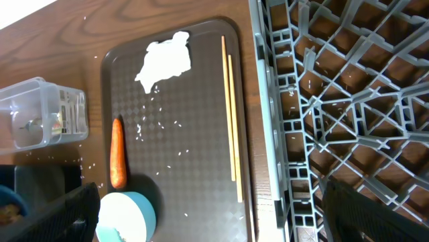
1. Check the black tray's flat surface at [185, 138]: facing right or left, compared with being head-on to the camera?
Left
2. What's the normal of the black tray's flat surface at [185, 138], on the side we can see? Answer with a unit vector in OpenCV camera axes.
x=-0.37, y=-0.02, z=-0.93
